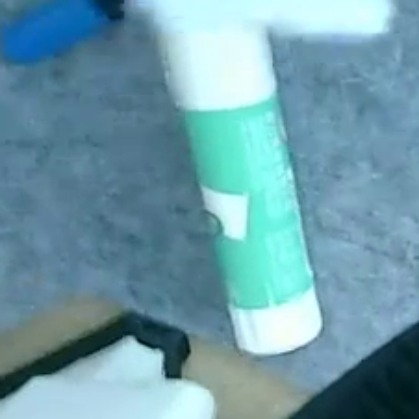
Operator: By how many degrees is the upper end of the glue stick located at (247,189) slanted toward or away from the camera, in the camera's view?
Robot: 23 deg toward the camera
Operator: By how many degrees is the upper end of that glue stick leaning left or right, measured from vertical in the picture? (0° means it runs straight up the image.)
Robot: 14 deg left
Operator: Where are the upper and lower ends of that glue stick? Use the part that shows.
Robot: (206,25) and (287,351)
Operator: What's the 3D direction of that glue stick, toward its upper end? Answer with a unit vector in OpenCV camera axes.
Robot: x=-0.23, y=-0.89, z=-0.39
